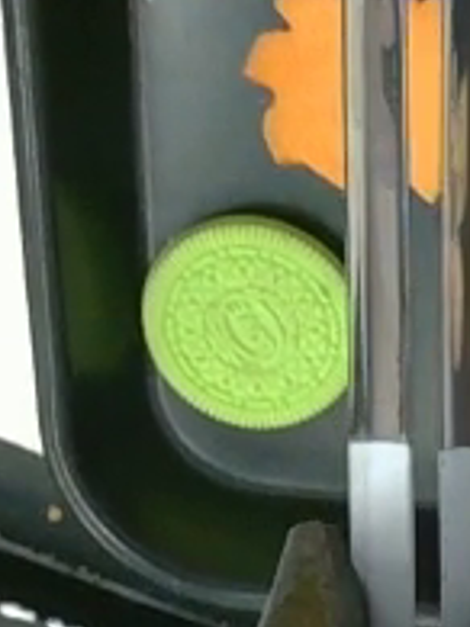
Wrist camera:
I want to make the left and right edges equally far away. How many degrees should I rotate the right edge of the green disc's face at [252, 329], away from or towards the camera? turn it 14° away from the camera
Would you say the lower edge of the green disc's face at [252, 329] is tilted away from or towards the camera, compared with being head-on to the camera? away from the camera
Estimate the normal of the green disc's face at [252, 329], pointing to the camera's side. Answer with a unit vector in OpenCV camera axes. x=-0.24, y=0.39, z=-0.89
